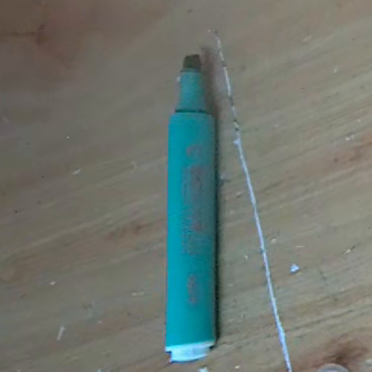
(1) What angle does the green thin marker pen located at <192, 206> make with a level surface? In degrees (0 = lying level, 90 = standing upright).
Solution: 1 degree
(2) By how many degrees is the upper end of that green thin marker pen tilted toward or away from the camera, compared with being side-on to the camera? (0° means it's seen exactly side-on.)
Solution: 9 degrees away from the camera
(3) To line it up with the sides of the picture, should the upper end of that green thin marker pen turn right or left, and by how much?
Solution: 0 degrees
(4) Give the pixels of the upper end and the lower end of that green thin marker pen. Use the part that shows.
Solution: <193, 54> and <191, 361>
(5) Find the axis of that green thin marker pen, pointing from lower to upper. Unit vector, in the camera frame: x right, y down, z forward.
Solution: x=0.00, y=-0.98, z=0.18
